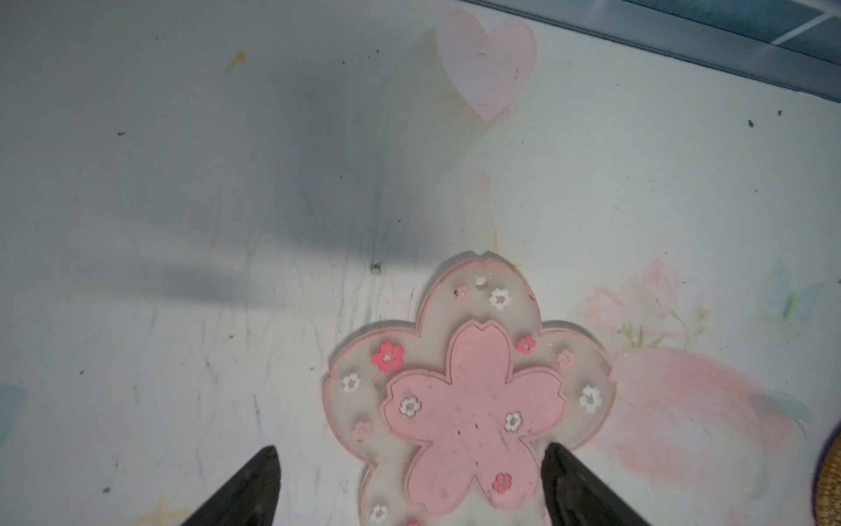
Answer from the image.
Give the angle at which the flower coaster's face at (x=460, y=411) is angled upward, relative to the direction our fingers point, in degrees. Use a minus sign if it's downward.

23

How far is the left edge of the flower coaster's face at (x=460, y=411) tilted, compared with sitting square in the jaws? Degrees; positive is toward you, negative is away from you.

8

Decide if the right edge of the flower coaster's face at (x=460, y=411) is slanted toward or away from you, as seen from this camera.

Away

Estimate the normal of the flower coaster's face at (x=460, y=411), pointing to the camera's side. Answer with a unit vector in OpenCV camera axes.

(0.17, 0.02, -0.99)

